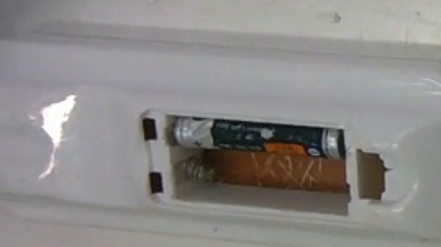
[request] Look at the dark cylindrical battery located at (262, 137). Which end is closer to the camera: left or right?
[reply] Right.
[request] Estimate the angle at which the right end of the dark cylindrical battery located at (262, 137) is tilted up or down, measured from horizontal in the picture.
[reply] Down by 5°.
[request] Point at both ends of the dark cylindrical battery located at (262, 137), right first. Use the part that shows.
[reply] (346, 144) and (169, 130)
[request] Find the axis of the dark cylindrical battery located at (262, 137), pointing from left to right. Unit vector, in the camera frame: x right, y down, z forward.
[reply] x=0.80, y=0.08, z=-0.59
